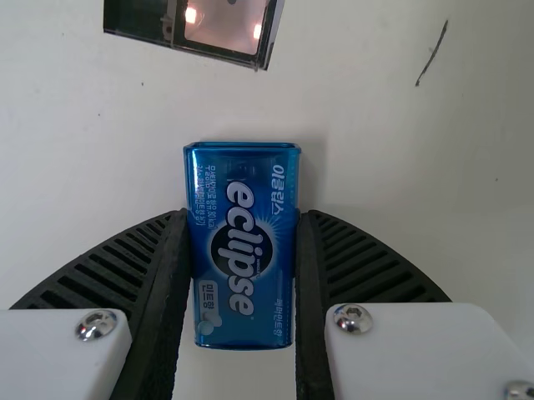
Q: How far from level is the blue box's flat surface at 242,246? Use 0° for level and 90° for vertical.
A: 4 deg
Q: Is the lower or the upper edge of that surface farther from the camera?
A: Lower
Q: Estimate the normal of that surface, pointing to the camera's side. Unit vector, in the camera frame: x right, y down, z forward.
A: (-0.03, 0.26, -0.96)
